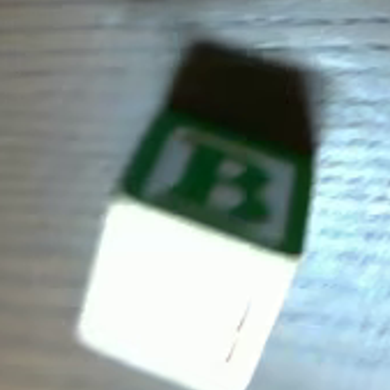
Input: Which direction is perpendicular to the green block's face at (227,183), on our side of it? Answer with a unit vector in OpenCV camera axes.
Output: [0.23, -0.77, -0.60]
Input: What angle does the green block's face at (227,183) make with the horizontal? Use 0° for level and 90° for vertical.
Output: 89°
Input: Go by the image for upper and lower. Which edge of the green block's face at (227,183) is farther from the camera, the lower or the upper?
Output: Upper
